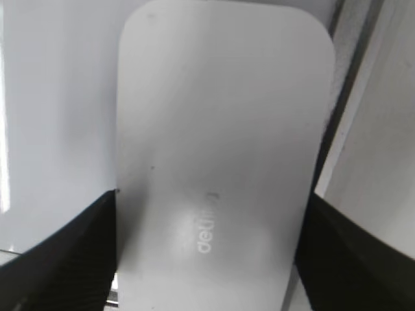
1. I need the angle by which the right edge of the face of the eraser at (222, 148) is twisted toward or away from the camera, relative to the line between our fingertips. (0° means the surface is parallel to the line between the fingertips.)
2 degrees toward
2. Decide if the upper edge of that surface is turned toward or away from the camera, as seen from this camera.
toward
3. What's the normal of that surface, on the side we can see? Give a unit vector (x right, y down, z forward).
(-0.01, 0.28, -0.96)
